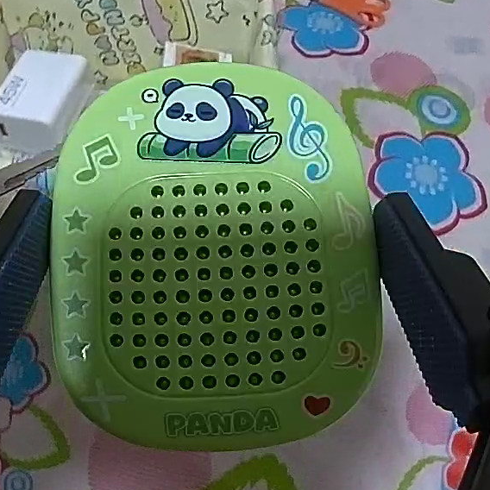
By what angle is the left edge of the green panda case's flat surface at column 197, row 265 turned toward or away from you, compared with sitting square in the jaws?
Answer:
Toward me by 1°
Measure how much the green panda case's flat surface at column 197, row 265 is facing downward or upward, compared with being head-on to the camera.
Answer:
Upward by 8°
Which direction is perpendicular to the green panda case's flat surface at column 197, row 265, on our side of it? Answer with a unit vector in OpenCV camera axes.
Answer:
[0.07, -0.19, -0.98]
